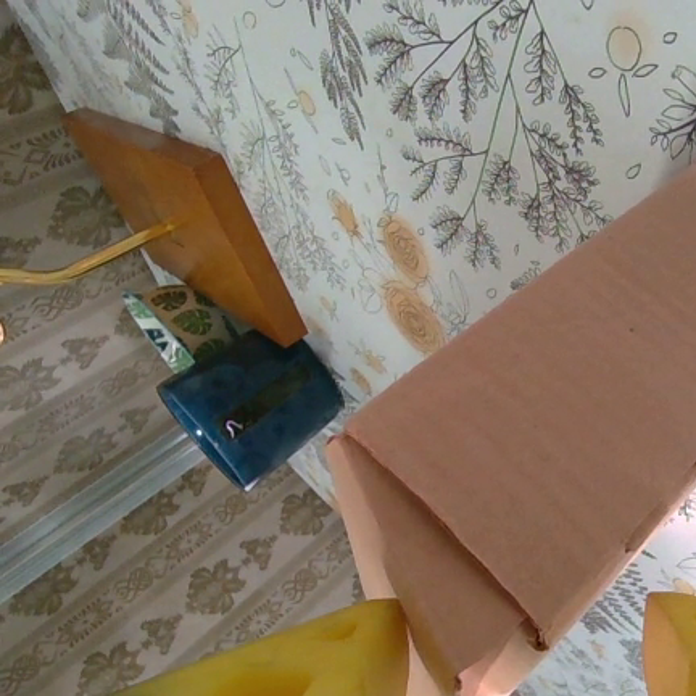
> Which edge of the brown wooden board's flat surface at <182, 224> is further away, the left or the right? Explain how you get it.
Normal (right, down, forward): (-0.76, 0.56, -0.32)
Result: the left edge
